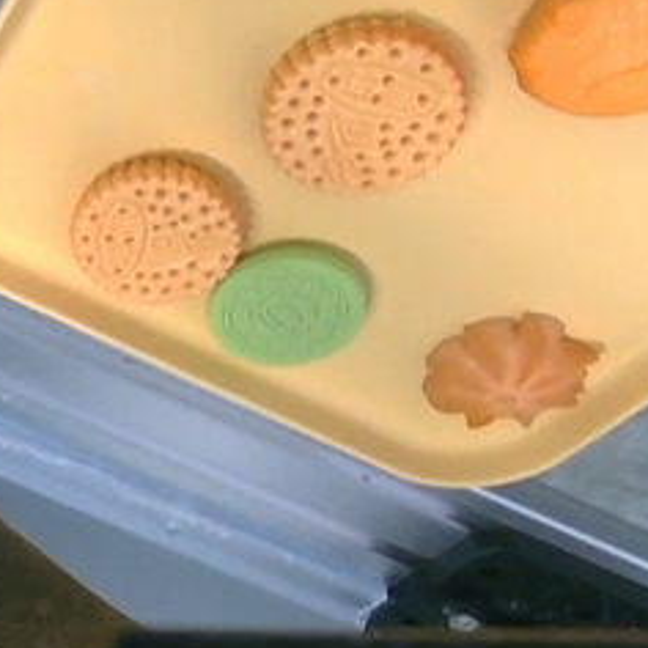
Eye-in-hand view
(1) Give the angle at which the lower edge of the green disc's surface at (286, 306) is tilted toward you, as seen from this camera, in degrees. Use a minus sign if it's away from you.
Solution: -41
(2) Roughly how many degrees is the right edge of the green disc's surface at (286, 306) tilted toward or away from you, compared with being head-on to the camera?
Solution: away from me by 7°
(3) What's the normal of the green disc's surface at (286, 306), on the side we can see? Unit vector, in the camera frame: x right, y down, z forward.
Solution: (0.12, 0.66, -0.74)
